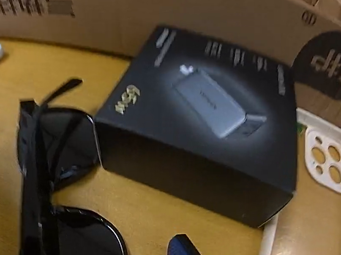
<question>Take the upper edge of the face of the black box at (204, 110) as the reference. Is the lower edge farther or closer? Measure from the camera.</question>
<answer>closer</answer>
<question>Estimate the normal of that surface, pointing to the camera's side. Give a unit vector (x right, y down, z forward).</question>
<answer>(0.11, -0.63, -0.77)</answer>
